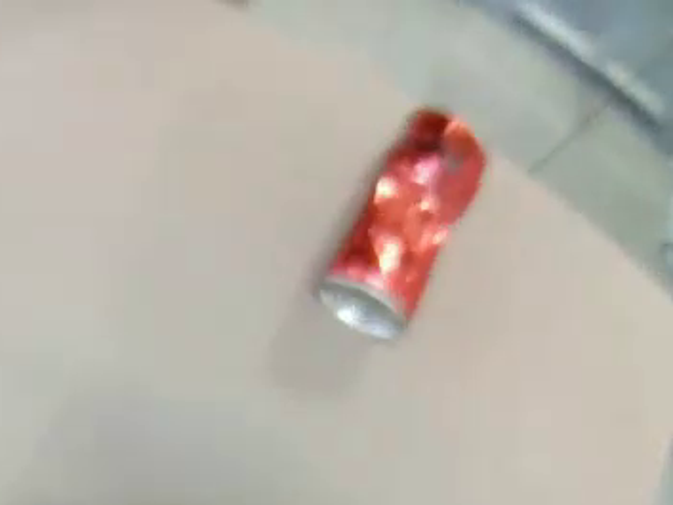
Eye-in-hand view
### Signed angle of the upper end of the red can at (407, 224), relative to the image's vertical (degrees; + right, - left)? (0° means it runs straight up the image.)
28

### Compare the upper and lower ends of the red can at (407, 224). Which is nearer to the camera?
lower

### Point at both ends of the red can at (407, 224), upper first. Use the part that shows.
(460, 119) and (350, 327)

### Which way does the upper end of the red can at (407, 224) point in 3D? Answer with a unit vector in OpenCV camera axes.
x=0.47, y=-0.78, z=0.42

